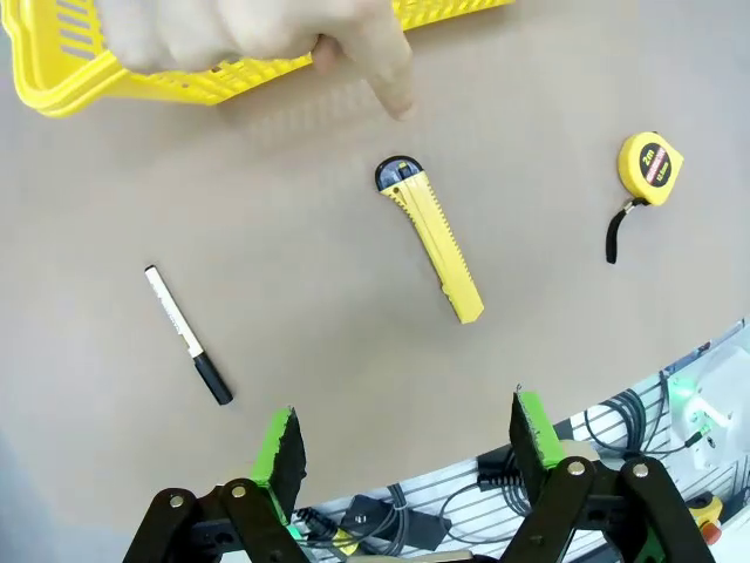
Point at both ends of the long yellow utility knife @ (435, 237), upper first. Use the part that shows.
(393, 156) and (475, 319)
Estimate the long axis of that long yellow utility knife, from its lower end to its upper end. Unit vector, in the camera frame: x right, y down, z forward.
(-0.47, -0.86, -0.20)
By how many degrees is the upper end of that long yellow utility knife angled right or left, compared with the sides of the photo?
27 deg left.
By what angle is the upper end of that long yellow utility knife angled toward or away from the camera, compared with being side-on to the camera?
11 deg toward the camera.
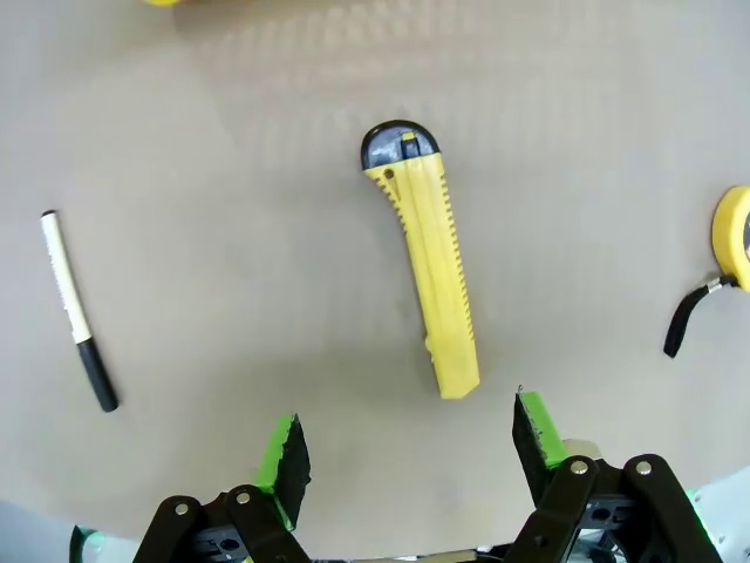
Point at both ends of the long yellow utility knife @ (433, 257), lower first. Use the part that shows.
(466, 396) and (396, 119)
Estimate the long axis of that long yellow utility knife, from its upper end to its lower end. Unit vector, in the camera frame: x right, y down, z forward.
(0.27, 0.94, 0.22)
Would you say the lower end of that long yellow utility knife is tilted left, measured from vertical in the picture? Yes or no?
No.
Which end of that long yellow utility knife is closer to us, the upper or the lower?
The upper end.
